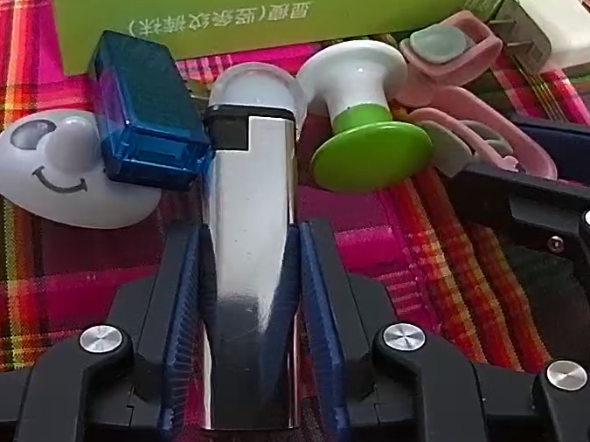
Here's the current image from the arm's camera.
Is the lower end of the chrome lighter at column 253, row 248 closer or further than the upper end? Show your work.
Ends: lower column 250, row 432; upper column 256, row 63
Axis, upper to lower (right, down, forward): [0.01, 0.97, -0.22]
Result: closer
